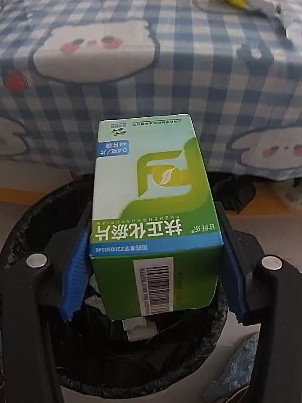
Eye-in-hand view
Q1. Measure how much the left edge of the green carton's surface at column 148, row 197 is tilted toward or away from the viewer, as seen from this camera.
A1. Away by 4°.

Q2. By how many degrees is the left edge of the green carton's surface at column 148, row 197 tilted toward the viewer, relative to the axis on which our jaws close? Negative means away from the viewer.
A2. -2

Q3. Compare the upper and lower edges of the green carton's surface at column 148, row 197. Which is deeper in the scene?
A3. Upper.

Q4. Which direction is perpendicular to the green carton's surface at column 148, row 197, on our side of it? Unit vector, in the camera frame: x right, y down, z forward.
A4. [-0.05, -0.54, -0.84]

